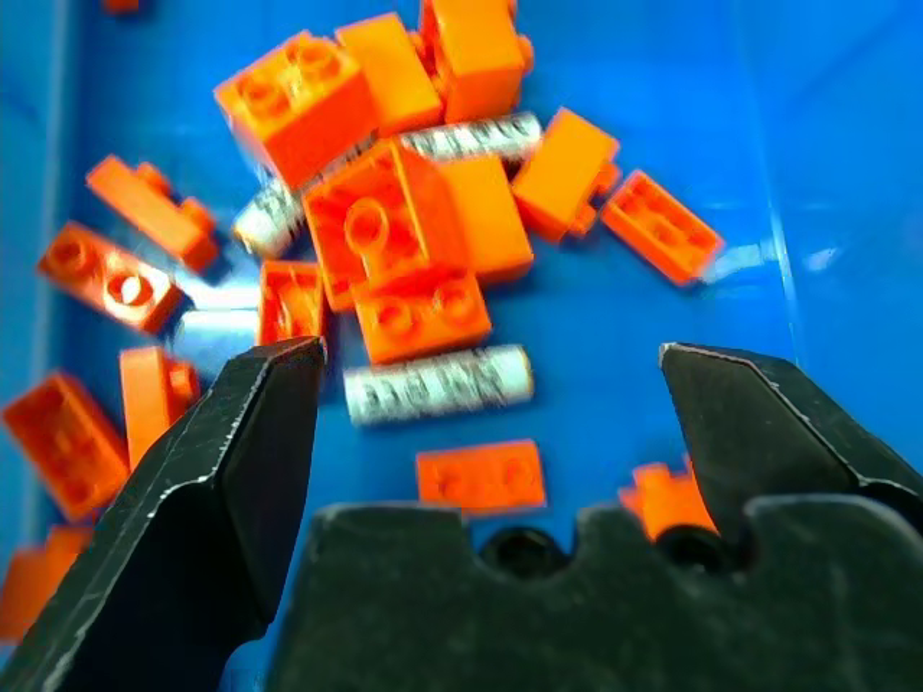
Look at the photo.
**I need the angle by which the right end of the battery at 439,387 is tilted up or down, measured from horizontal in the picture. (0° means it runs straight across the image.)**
10 deg up.

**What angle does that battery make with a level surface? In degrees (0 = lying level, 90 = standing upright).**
0 deg.

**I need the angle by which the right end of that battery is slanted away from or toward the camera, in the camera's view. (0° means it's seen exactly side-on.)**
8 deg away.

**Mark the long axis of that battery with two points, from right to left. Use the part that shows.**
531,371 and 347,403

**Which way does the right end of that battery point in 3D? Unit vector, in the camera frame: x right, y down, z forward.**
x=0.97, y=-0.16, z=0.18

